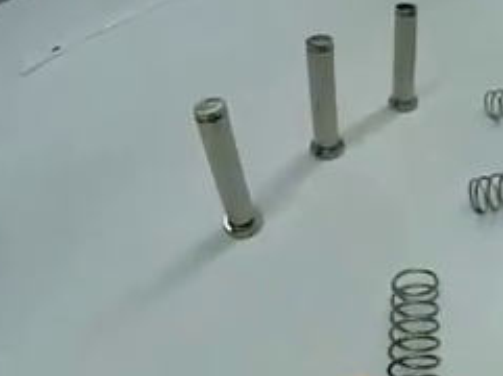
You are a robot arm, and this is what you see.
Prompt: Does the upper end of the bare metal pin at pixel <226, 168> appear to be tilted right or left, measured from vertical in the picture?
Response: left

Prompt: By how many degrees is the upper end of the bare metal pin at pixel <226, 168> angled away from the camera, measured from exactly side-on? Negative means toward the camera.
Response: -39

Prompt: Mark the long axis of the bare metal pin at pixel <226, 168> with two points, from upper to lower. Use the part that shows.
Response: <206, 99> and <248, 237>

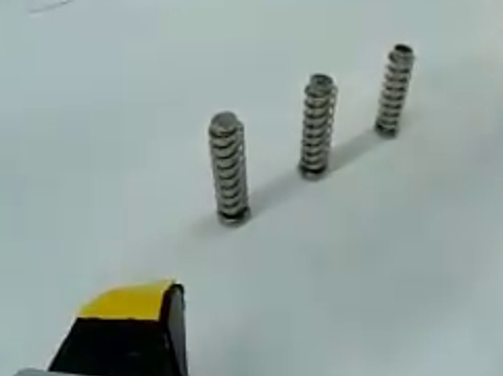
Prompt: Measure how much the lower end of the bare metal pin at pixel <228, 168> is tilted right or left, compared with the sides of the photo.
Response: right by 5°

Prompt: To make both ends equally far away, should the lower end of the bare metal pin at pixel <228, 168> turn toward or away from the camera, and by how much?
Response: turn it toward the camera by 44°

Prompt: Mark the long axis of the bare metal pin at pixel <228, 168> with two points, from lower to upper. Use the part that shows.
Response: <235, 224> and <225, 111>

